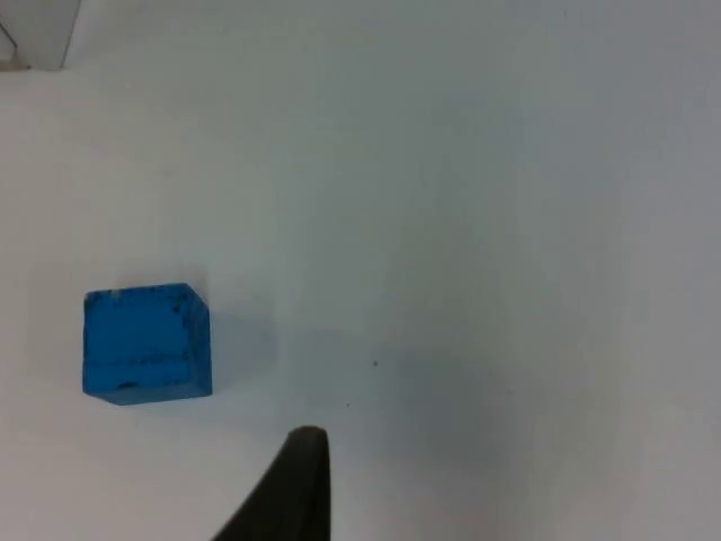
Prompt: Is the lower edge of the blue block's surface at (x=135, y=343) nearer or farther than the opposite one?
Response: Nearer

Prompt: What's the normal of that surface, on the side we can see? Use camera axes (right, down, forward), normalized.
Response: x=0.03, y=-0.30, z=-0.95

